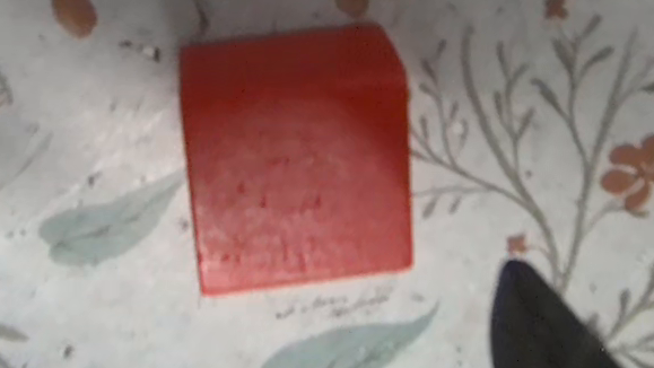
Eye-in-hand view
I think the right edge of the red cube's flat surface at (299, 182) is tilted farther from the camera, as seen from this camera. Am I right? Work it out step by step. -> Normal (right, down, forward): (0.19, 0.57, -0.80)
Result: Yes.
